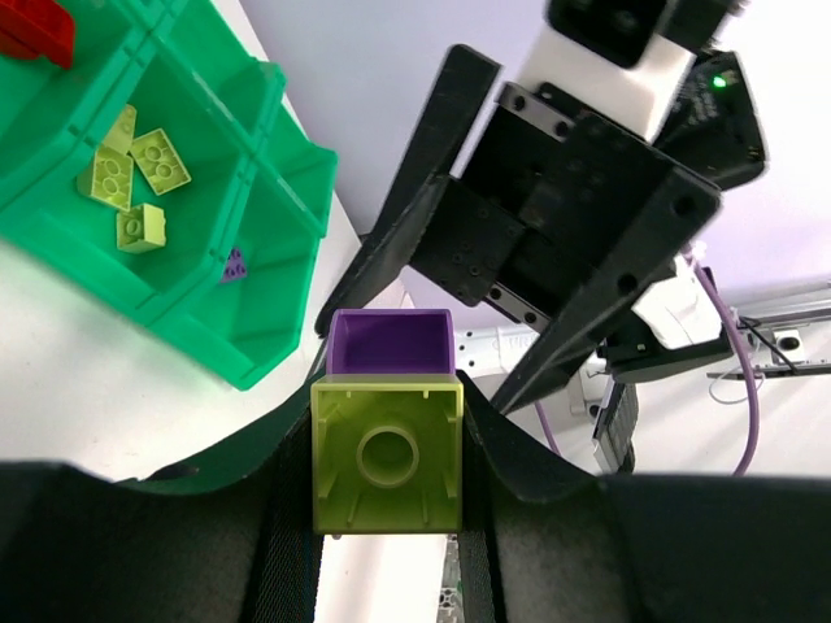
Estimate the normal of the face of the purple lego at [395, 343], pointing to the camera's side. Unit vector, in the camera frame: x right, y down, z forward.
[-0.10, -0.35, -0.93]

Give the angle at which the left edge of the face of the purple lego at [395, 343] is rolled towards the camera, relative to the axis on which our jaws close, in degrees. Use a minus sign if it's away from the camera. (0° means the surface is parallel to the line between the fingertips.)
-6

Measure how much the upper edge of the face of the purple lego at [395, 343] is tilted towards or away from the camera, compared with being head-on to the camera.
away by 17 degrees

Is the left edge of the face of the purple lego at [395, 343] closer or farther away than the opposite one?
farther away

